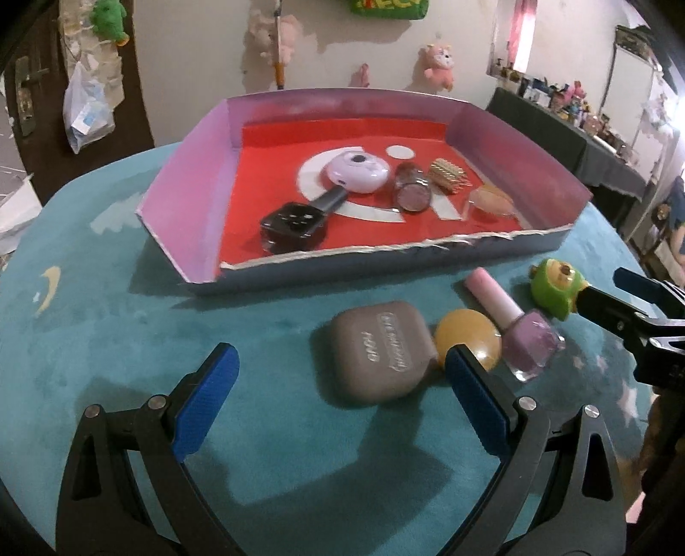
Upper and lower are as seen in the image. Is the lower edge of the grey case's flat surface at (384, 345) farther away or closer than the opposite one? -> closer
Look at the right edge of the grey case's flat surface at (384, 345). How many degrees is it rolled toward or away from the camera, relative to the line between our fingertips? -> 2 degrees away from the camera
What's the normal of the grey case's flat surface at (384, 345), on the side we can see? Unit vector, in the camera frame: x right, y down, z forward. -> [0.06, -0.60, -0.80]
